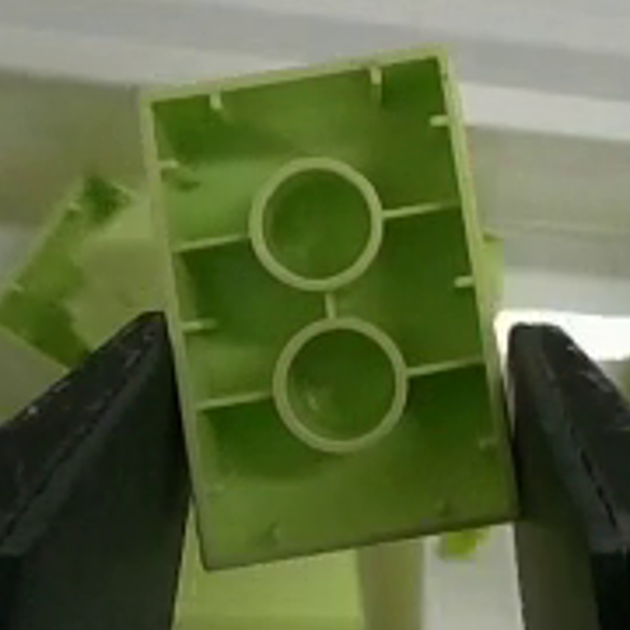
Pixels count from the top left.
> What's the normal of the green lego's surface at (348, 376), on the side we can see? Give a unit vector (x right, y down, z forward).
x=-0.06, y=-0.03, z=-1.00
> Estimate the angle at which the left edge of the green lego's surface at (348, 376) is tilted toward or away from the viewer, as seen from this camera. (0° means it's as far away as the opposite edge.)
away by 2 deg
